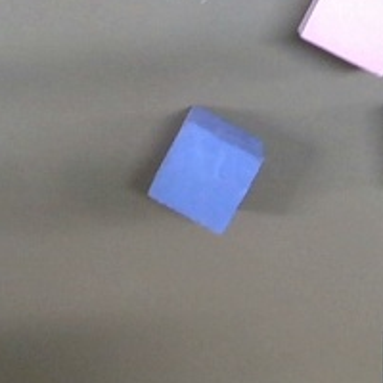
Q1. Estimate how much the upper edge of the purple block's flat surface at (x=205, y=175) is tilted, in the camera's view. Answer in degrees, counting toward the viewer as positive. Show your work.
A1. Normal (right, down, forward): x=-0.08, y=0.28, z=-0.96
Result: 15

